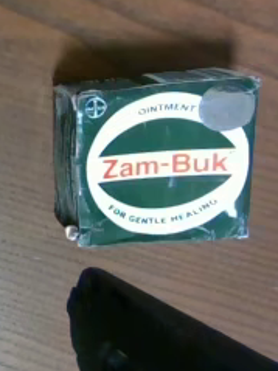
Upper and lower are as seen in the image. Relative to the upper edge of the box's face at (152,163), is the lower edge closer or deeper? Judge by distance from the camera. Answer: Deeper
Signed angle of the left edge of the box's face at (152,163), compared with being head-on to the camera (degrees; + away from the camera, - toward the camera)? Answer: -26
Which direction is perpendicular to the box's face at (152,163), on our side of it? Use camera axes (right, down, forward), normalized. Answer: (0.41, 0.31, -0.86)
